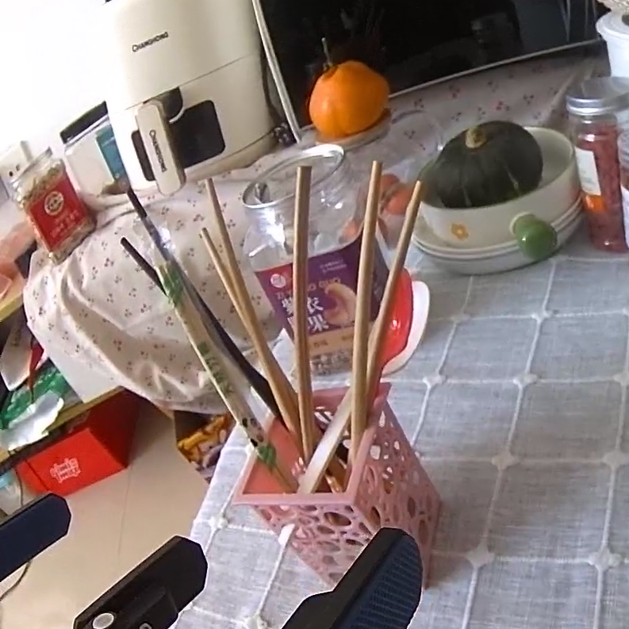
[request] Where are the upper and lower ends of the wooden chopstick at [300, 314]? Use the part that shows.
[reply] [304, 165] and [311, 463]
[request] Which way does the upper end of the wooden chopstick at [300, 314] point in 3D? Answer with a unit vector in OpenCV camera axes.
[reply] x=-0.03, y=-0.95, z=-0.31
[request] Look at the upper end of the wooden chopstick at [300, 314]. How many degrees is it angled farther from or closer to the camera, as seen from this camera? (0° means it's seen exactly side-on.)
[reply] 19 deg closer to the camera
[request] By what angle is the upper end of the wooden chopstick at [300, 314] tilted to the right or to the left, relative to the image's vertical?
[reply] 1 deg to the left
